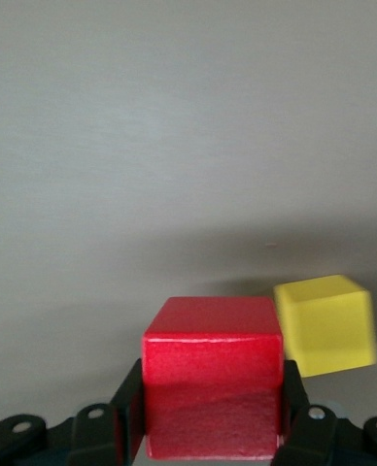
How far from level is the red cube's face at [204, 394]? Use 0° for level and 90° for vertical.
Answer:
4°.
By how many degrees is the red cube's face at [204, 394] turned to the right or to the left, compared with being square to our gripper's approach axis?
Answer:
1° to the right.
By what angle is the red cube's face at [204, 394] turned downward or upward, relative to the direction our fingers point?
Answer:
1° downward.
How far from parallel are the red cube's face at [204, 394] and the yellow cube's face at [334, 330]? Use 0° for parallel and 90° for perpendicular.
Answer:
3°.
